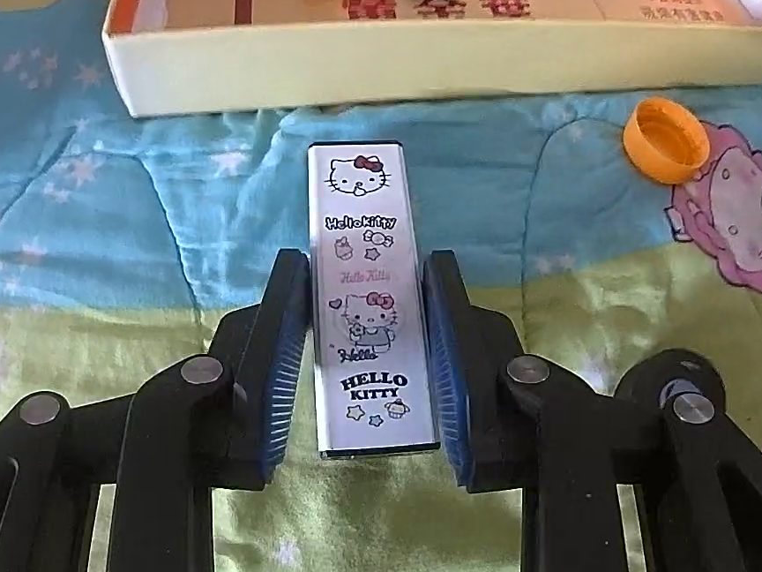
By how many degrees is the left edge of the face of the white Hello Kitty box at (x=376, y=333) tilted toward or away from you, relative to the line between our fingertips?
toward by 7 degrees
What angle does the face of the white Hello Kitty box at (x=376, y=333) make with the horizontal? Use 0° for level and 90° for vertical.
6 degrees
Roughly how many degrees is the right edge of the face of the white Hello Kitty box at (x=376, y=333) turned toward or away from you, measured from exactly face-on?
away by 9 degrees
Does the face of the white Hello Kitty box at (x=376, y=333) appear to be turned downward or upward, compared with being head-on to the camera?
up
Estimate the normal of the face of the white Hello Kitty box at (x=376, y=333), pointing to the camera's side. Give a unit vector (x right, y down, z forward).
(0.15, -0.31, -0.94)
